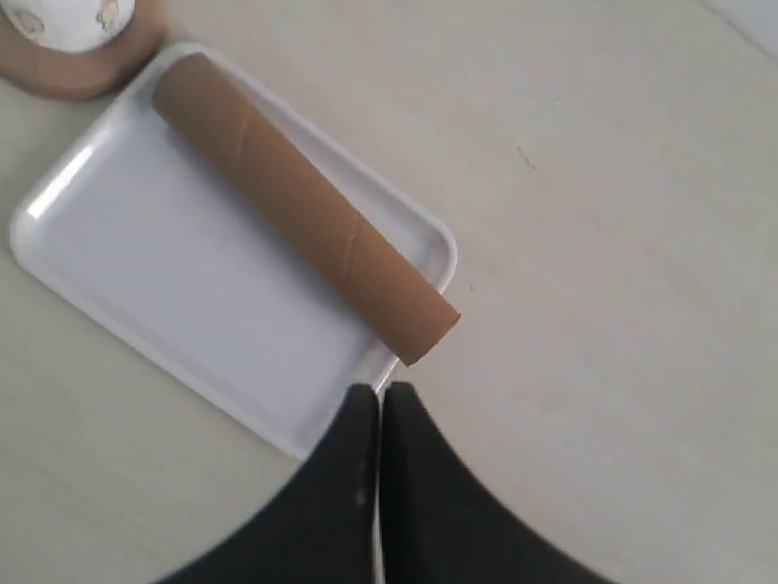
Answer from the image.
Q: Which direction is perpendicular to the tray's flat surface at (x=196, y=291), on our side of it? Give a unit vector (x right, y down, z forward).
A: x=0.20, y=-0.14, z=-0.97
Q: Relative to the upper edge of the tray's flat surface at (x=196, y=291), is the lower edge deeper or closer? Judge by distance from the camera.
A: Closer
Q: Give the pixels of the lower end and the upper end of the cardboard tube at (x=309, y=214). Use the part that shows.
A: (x=435, y=344) and (x=168, y=70)
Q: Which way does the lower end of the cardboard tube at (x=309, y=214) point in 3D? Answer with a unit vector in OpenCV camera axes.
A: x=0.70, y=0.72, z=0.00
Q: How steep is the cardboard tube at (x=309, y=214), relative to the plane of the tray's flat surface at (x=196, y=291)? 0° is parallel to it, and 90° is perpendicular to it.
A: 2°
